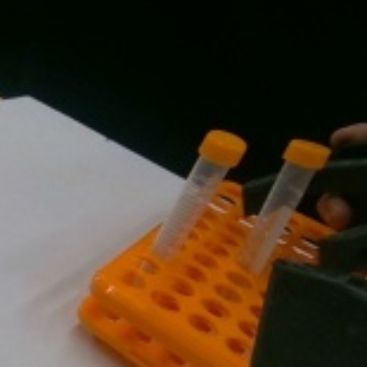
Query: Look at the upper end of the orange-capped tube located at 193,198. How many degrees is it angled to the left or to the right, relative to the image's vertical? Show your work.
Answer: Ends: upper 230,134; lower 159,257
Result: To the right by 30 degrees
